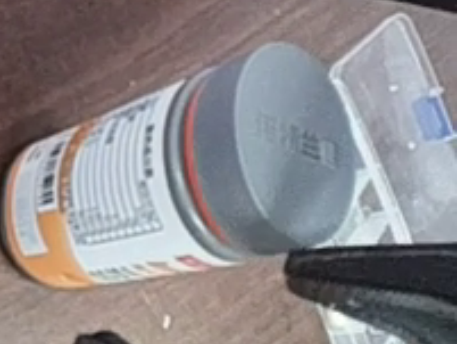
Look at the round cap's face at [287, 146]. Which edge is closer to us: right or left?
the left edge
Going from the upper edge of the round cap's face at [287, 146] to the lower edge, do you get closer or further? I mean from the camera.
closer
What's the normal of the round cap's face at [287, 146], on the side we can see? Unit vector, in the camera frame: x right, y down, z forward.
x=0.72, y=-0.21, z=-0.67
